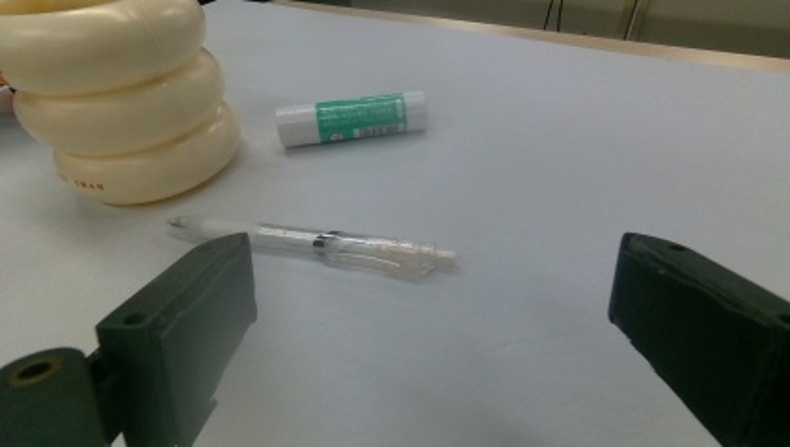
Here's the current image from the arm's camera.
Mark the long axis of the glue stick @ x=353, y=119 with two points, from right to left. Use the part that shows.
x=426, y=109 and x=277, y=129

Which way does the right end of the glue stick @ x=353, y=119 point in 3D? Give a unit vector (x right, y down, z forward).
(0.99, -0.15, 0.07)

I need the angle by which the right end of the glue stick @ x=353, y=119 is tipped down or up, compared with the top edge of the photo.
up by 8 degrees

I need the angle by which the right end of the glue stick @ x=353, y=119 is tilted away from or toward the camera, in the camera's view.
0 degrees

